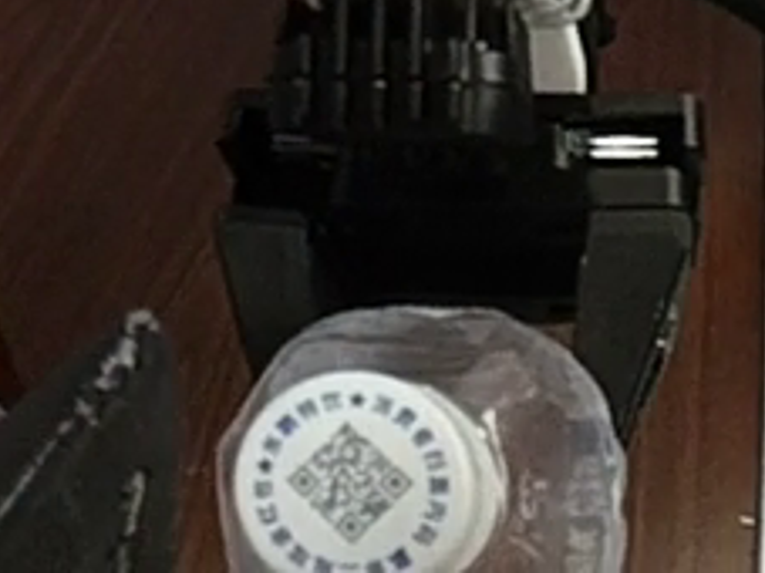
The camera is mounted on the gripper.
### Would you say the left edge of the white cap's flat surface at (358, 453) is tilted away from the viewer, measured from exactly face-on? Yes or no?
yes

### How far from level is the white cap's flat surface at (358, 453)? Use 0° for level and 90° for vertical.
26°

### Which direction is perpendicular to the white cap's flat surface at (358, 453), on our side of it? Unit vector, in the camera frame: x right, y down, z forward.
[-0.25, -0.27, -0.93]

